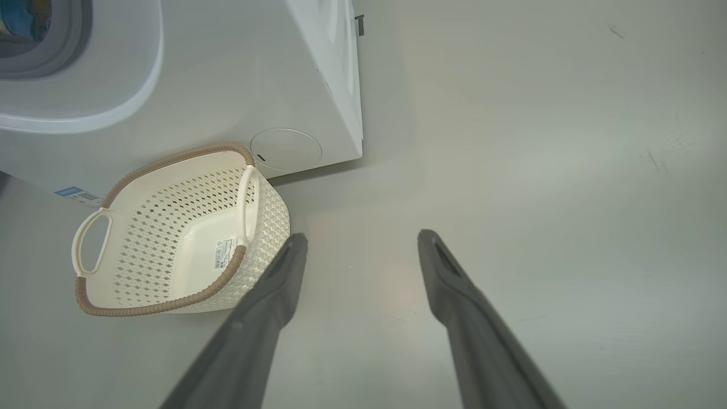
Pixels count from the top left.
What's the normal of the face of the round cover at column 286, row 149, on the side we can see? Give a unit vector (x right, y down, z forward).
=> [0.07, 0.89, -0.45]
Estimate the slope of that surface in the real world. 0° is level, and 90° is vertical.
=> 88°
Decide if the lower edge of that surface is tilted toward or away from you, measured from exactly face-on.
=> away from me
